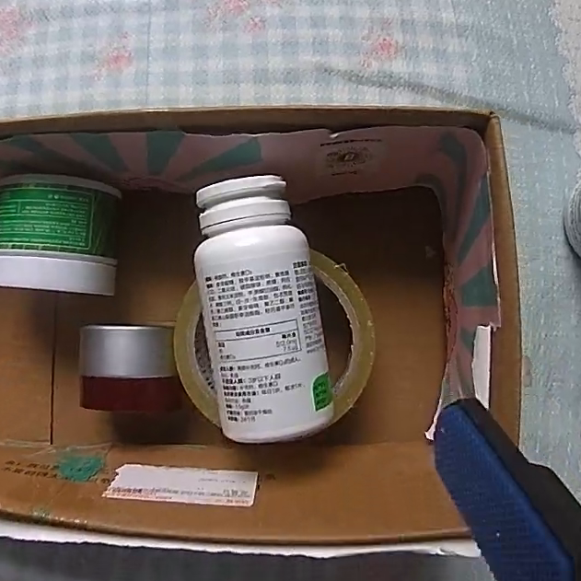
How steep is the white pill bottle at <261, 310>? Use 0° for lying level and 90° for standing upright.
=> 3°
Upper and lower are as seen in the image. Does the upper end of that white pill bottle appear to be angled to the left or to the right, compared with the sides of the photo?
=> left
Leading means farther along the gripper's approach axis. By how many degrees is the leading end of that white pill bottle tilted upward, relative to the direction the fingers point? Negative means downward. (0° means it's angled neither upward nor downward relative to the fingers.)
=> 68
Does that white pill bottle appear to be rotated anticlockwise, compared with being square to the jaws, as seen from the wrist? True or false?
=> true
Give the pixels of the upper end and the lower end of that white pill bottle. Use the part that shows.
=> <237, 178> and <283, 442>
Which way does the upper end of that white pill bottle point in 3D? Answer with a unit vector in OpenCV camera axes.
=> [-0.18, -0.98, 0.01]
